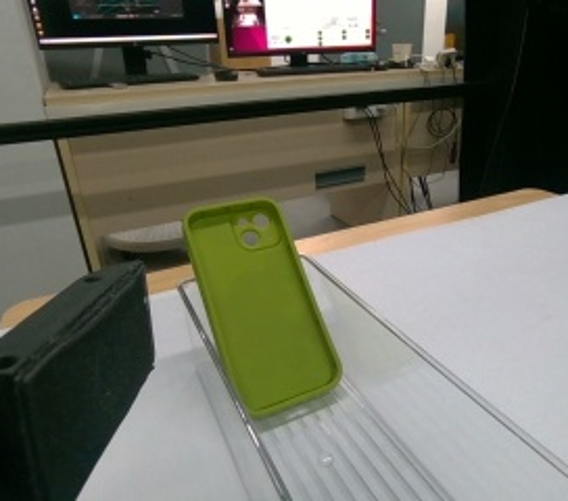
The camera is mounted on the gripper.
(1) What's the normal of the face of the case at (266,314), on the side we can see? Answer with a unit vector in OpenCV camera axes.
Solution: [0.18, -0.42, -0.89]
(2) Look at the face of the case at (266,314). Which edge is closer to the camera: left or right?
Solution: The left edge.
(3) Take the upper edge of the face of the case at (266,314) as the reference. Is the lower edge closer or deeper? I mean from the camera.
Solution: Closer.
